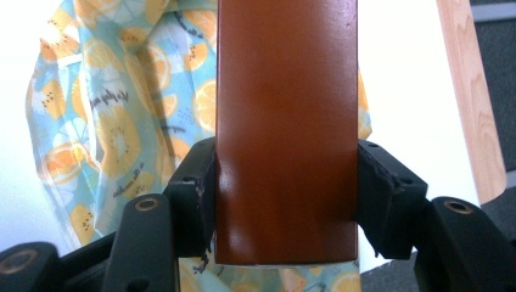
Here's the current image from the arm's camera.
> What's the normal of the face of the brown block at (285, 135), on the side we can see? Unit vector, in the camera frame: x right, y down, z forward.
x=0.02, y=-0.04, z=-1.00
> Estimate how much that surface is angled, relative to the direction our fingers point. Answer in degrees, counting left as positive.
-1
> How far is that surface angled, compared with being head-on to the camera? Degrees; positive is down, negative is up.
-4
